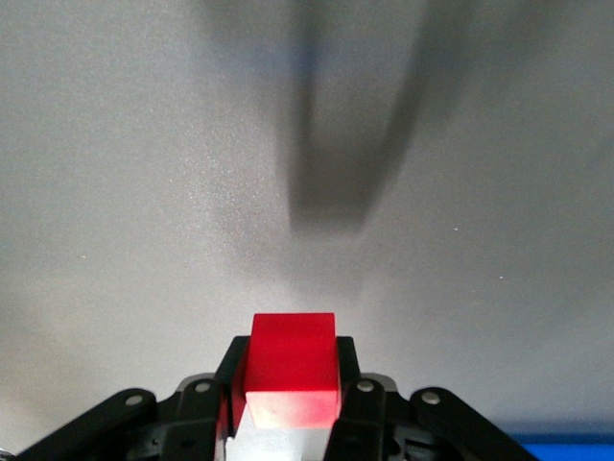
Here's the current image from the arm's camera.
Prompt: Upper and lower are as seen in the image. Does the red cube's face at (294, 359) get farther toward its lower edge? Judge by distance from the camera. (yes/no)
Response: no

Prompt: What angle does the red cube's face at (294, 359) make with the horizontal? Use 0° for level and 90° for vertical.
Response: 86°

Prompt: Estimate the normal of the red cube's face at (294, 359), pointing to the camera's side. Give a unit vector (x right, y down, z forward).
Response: (0.01, -0.76, -0.65)

